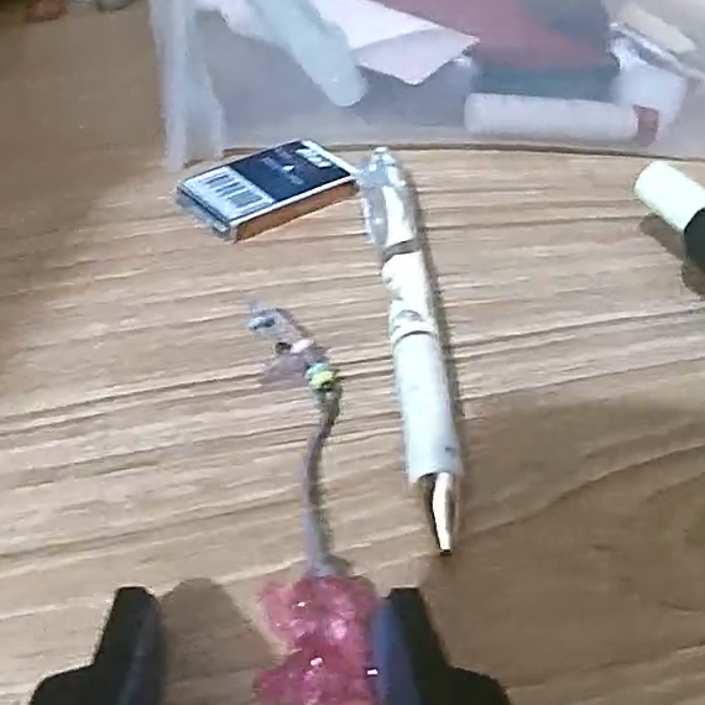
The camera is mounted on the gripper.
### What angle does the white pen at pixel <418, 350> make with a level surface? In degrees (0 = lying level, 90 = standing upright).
0°.

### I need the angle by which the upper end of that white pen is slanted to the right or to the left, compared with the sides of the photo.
9° left.

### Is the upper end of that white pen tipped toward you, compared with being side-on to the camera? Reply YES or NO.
NO

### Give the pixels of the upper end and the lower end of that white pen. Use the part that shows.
<380, 148> and <447, 553>

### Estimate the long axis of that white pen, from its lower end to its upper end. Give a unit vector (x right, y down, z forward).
(-0.06, -0.70, 0.71)

